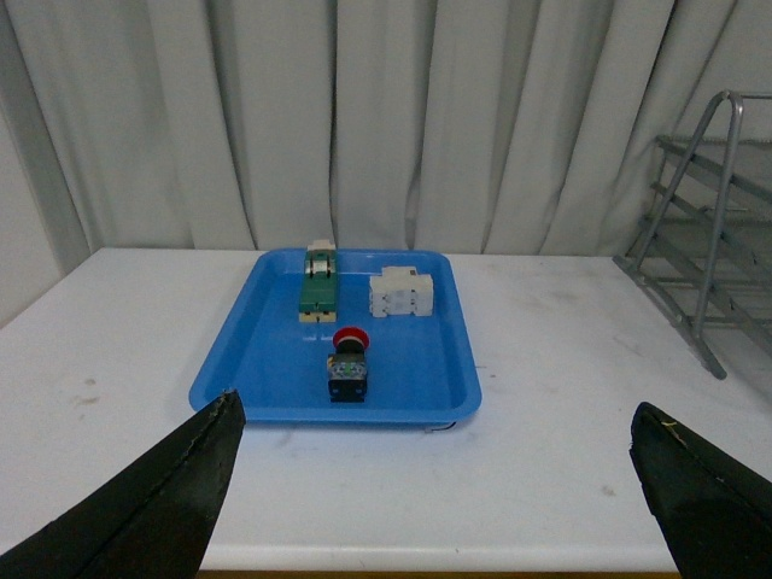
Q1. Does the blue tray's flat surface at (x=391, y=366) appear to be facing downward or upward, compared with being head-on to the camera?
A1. upward

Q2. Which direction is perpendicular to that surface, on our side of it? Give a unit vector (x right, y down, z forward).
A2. (0.03, -0.86, -0.50)

